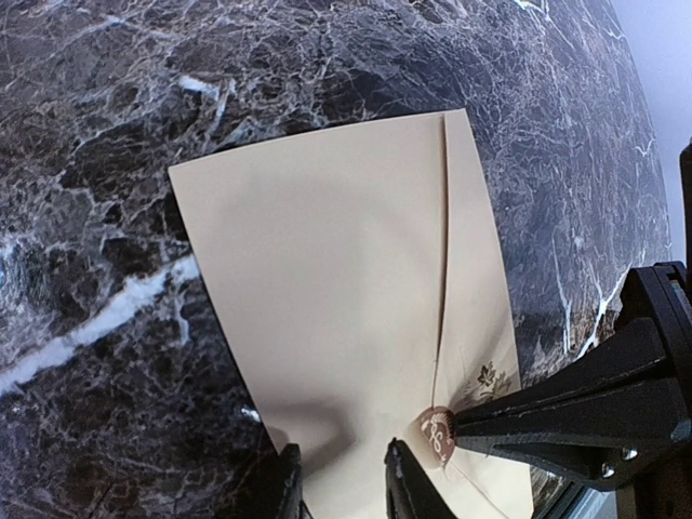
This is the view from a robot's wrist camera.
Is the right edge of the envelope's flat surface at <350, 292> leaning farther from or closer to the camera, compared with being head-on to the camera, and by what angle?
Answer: 33° farther from the camera
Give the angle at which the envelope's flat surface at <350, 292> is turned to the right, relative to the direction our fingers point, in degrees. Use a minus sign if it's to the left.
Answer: 34
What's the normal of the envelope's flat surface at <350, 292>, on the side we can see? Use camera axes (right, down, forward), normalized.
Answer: [0.53, -0.03, -0.85]
